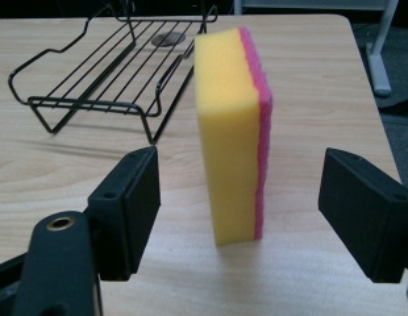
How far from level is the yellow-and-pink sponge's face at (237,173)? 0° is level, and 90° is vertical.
90°

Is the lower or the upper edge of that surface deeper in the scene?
the lower edge

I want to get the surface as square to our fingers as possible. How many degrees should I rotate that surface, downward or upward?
turn it 29° upward

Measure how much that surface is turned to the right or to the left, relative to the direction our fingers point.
3° to the right

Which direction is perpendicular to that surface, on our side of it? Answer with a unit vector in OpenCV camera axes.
[0.02, 0.73, -0.69]

